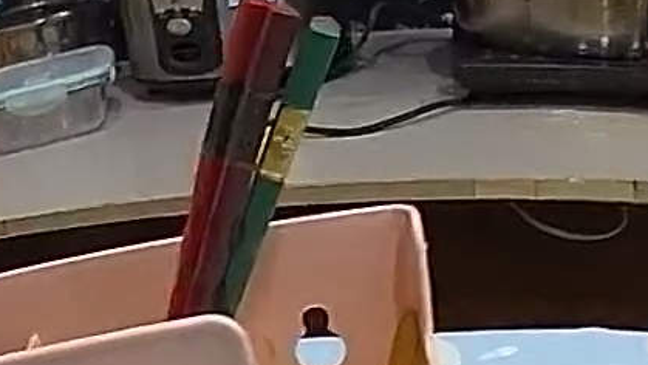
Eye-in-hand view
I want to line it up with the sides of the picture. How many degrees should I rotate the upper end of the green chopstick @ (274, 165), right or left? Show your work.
Ends: upper (327, 19); lower (224, 313)
Result: Turn it left by 19°.
